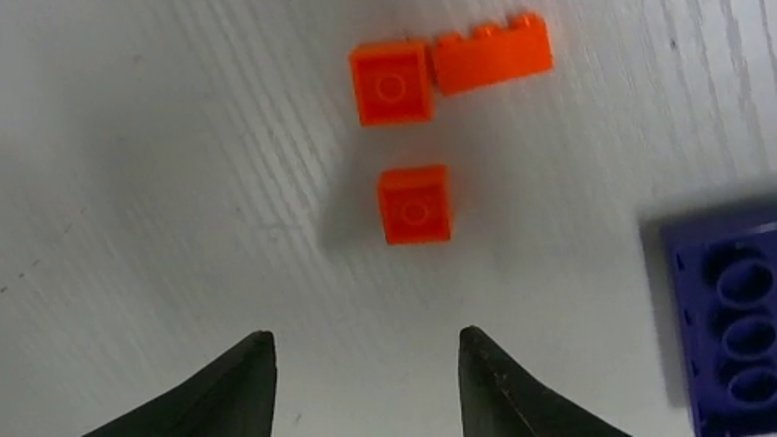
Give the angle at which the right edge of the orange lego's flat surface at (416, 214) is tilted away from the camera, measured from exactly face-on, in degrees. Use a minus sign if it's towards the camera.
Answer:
-7
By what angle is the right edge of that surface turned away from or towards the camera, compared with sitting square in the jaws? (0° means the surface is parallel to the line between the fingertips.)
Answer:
Towards the camera by 9°.
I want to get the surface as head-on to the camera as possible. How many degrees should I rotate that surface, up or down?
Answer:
Turn it up by 23°.
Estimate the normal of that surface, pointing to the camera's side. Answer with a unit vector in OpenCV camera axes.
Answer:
x=-0.15, y=0.40, z=-0.90
